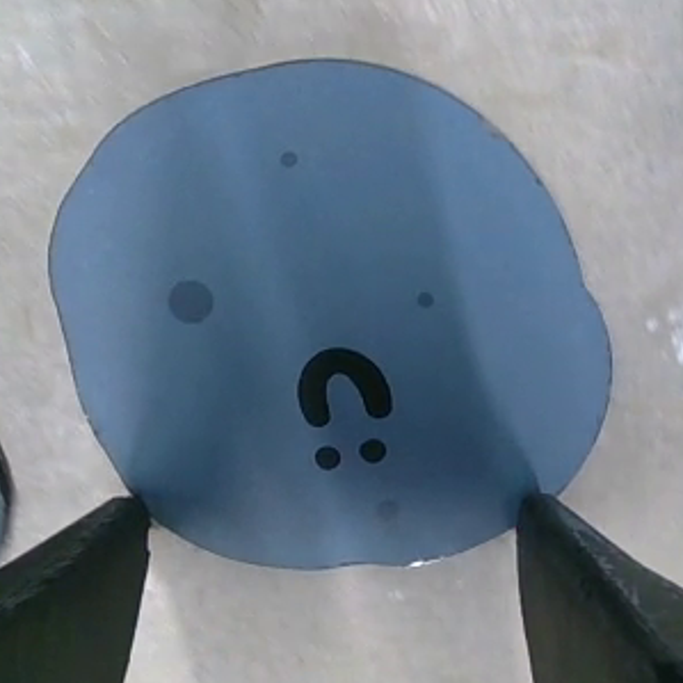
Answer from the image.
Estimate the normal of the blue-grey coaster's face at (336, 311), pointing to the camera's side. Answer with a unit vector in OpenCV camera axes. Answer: x=-0.04, y=0.33, z=-0.94
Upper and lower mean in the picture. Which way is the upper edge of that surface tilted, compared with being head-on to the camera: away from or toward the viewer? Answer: toward
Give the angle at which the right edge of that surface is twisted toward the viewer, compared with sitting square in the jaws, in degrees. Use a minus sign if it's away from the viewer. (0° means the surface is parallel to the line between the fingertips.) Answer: 1
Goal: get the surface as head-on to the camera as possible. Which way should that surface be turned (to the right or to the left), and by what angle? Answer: turn it 3 degrees right
